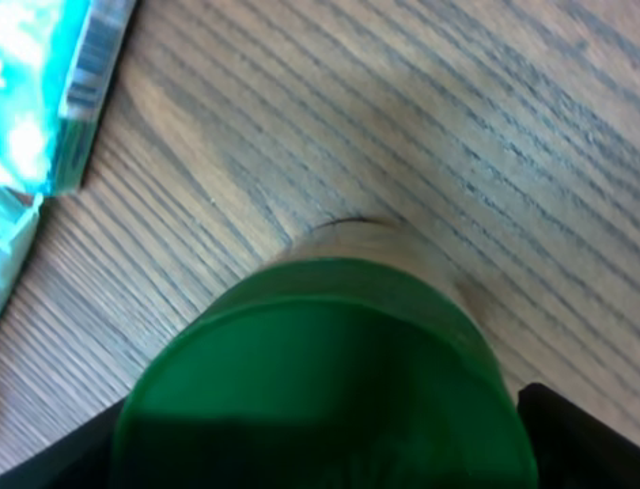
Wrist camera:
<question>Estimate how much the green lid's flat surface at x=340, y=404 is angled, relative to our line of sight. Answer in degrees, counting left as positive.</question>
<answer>3</answer>
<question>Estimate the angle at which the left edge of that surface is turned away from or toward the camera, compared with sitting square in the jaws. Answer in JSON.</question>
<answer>{"direction": "none", "degrees": 0}</answer>
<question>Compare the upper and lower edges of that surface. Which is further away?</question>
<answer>Lower.</answer>
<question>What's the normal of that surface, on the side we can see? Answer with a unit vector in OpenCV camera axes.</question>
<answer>(-0.10, 0.12, -0.99)</answer>
